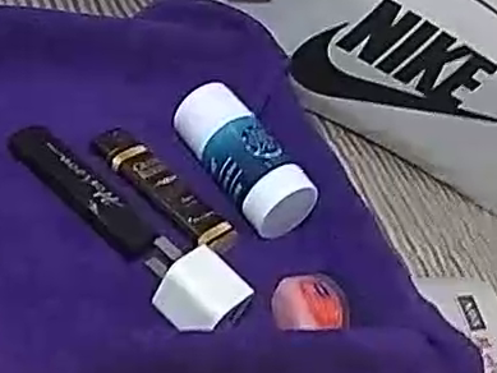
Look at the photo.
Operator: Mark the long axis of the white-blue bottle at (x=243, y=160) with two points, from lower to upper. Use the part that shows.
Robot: (x=297, y=226) and (x=187, y=96)
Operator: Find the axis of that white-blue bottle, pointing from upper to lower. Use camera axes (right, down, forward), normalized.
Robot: (0.58, 0.70, -0.42)
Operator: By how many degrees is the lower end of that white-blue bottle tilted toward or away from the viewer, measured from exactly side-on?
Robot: 27° toward
